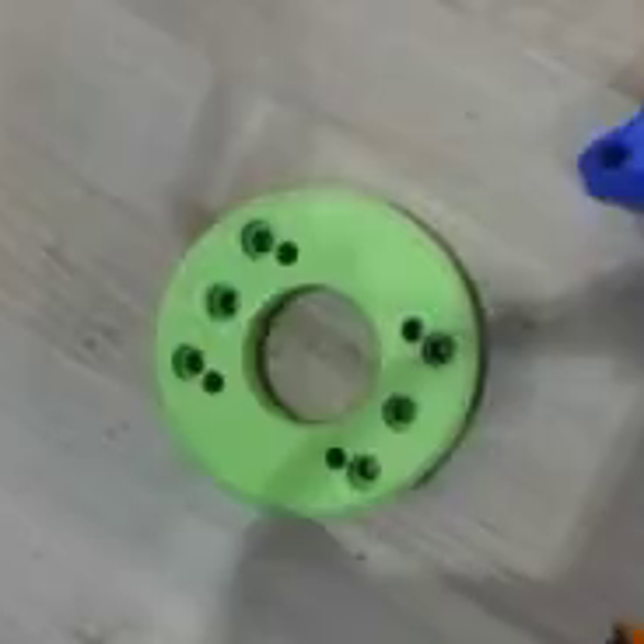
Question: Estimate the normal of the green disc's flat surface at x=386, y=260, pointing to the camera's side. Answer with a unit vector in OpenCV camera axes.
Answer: [-0.16, -0.03, -0.99]

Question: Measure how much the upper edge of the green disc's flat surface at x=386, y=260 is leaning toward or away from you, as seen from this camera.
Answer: 4 degrees away.

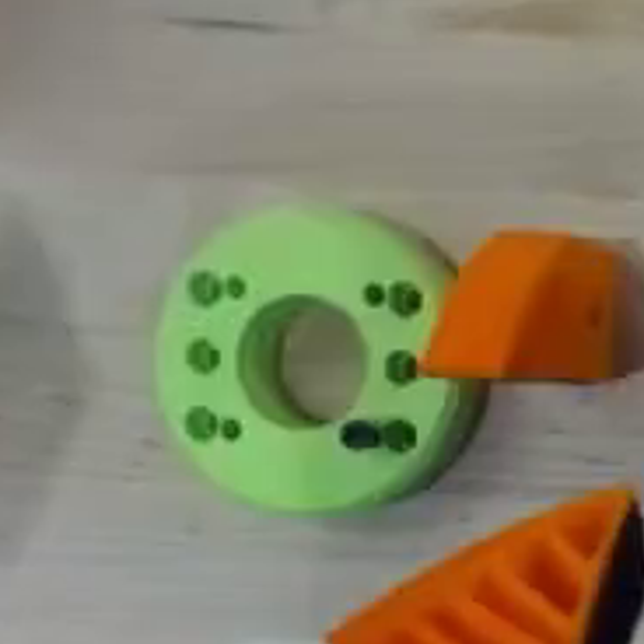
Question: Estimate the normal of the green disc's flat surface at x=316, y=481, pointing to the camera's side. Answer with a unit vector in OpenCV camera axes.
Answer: [-0.47, -0.05, -0.88]

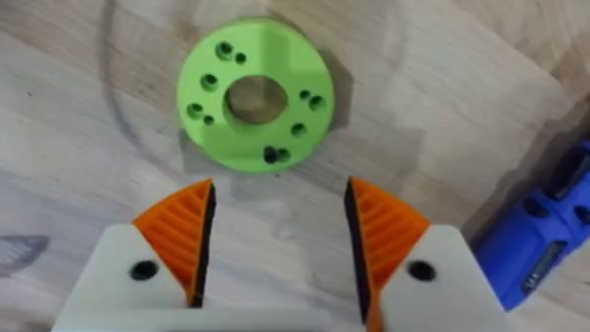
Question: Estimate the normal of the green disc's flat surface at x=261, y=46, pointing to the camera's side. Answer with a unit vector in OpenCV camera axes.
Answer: [0.07, 0.51, -0.86]

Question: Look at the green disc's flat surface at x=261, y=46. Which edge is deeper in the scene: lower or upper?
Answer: Lower.

